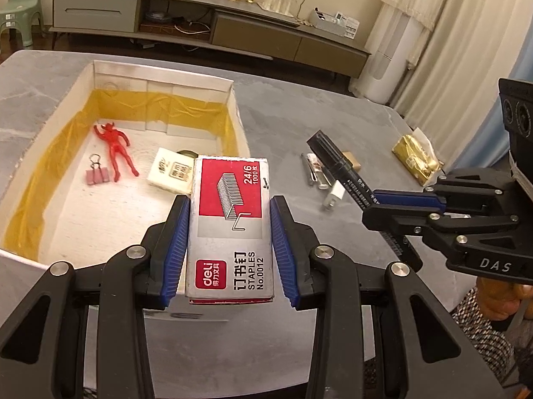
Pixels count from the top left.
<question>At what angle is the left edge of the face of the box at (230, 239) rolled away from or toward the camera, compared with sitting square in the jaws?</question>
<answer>5 deg toward.</answer>
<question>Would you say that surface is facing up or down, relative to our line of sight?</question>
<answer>Up.</answer>
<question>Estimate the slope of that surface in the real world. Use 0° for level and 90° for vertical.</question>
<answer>20 deg.</answer>
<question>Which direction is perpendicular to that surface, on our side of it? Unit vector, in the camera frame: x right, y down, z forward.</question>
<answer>(0.24, -0.30, -0.92)</answer>
